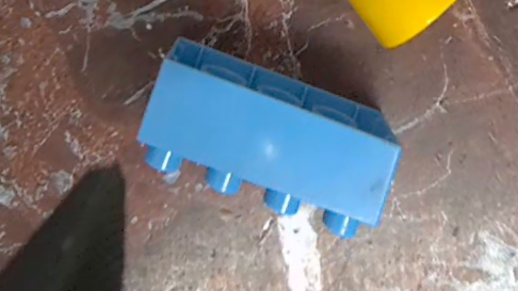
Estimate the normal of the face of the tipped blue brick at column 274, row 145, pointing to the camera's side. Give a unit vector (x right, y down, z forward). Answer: [0.00, 0.27, -0.96]
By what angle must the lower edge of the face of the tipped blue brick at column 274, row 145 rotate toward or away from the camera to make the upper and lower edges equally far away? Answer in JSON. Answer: {"turn": "toward", "degrees": 16}
